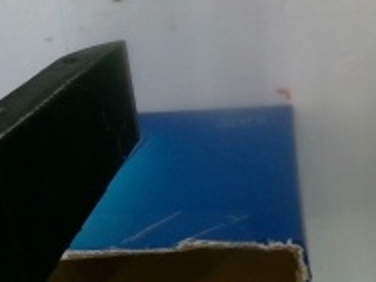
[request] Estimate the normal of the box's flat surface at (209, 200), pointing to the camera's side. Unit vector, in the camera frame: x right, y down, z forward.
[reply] x=-0.10, y=-0.92, z=-0.37
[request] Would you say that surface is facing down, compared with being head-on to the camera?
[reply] No.
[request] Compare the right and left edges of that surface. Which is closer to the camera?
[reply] The right edge.
